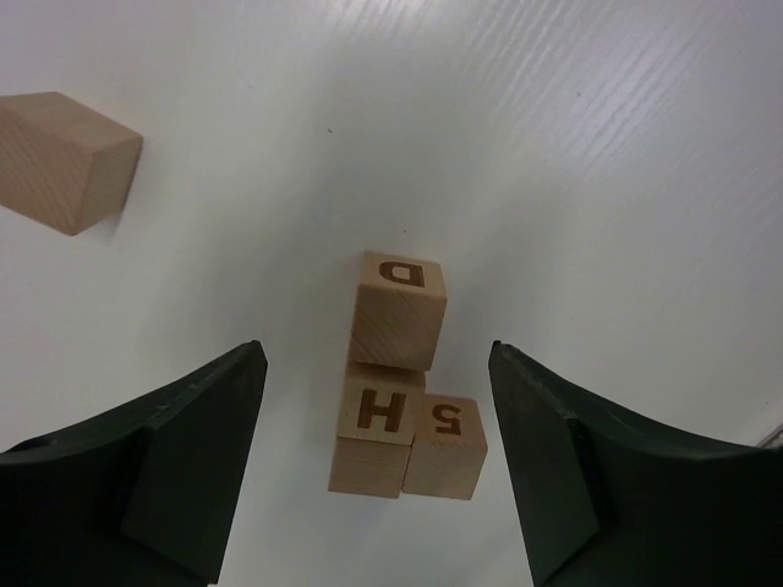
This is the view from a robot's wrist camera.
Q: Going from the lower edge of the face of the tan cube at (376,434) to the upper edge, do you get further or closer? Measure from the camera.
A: Closer.
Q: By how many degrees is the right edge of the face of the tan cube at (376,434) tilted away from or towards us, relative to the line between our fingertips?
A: 1° away.
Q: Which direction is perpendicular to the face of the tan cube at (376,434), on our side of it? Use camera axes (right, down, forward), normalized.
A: (0.01, 0.43, -0.90)
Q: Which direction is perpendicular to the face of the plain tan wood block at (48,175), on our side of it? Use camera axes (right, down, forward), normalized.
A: (0.05, 0.43, -0.90)
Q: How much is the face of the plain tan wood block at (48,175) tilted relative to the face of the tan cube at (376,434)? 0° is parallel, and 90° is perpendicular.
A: 2°.
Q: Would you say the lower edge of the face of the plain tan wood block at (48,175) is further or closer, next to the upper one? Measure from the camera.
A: Further.
